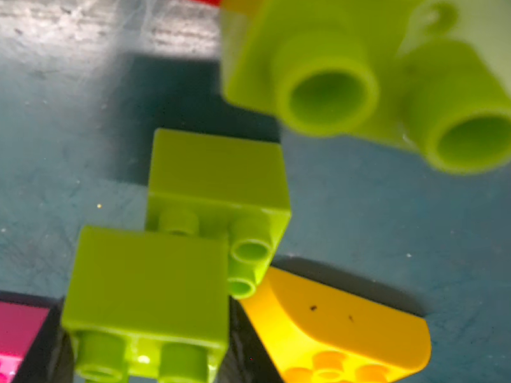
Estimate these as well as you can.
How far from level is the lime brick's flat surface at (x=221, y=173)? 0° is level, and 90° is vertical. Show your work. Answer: Normal (right, down, forward): [0.25, -0.57, -0.78]
Up: [0.08, 0.79, -0.60]
Result: 88 deg
